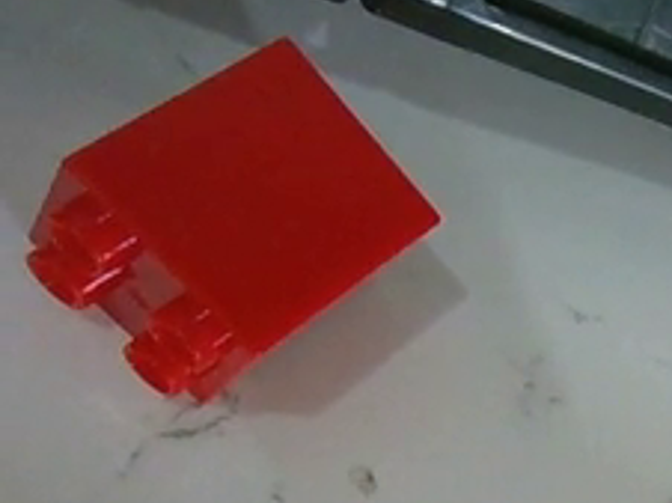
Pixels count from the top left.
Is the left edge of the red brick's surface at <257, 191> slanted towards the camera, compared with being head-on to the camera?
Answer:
yes
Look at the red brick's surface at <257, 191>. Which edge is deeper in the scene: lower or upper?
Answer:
upper
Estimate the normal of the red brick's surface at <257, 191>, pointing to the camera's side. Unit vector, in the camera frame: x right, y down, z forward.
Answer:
(0.28, -0.32, -0.90)
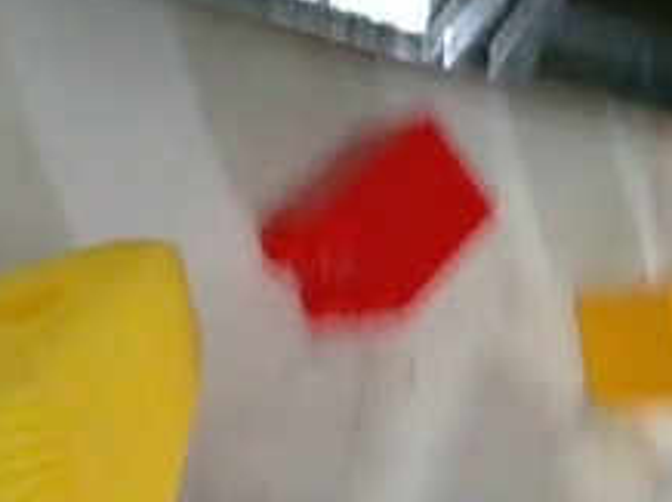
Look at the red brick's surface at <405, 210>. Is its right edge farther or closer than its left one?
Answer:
farther
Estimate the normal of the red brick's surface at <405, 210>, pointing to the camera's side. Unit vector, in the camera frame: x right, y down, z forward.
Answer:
(0.48, -0.06, -0.88)
